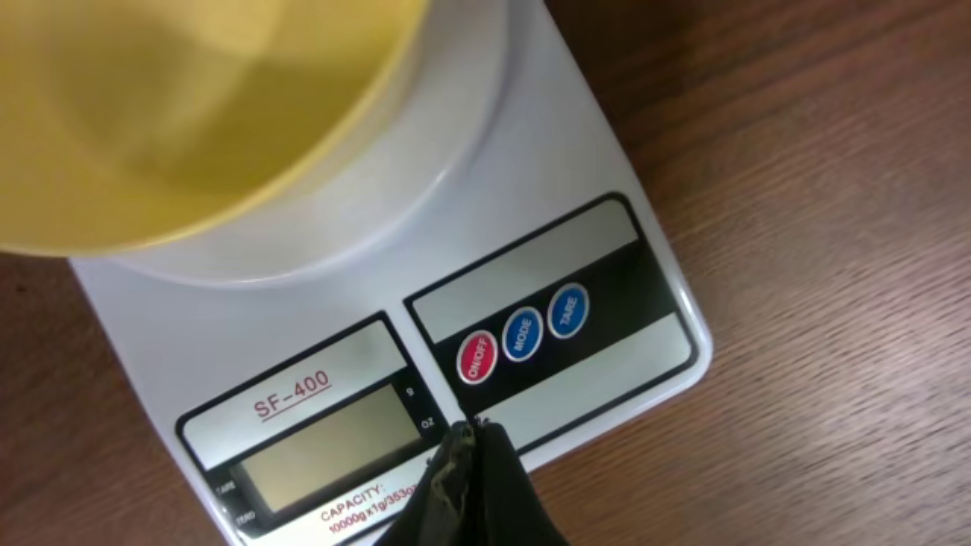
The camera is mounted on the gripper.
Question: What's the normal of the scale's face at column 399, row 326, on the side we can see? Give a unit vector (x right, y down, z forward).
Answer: [0.03, 0.08, -1.00]

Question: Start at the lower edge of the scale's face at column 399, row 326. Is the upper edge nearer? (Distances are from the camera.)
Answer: yes

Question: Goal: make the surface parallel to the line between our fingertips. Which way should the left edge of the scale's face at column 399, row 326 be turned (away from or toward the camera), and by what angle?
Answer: turn it 2 deg away from the camera

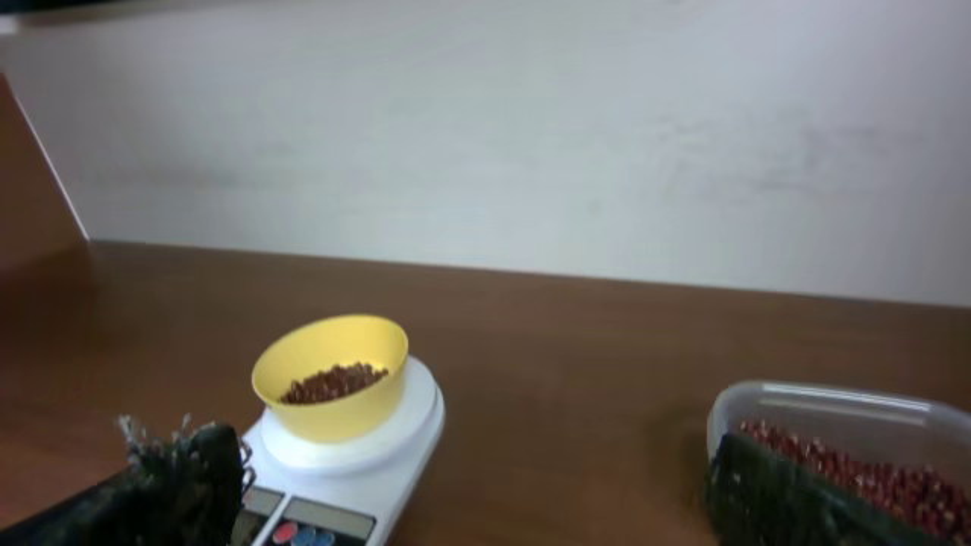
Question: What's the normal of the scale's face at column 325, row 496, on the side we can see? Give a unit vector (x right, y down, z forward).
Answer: [-0.09, -0.85, -0.52]

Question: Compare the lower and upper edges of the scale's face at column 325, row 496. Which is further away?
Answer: upper

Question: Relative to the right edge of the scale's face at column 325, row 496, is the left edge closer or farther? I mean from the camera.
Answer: farther

